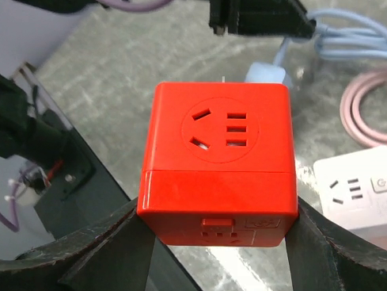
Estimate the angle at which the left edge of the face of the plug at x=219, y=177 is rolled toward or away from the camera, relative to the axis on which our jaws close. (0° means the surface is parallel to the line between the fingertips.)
1 deg toward the camera
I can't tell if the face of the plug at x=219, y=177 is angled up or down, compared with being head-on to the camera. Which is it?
up
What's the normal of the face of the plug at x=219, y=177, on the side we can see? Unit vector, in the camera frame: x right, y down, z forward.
x=-0.09, y=-0.47, z=-0.88
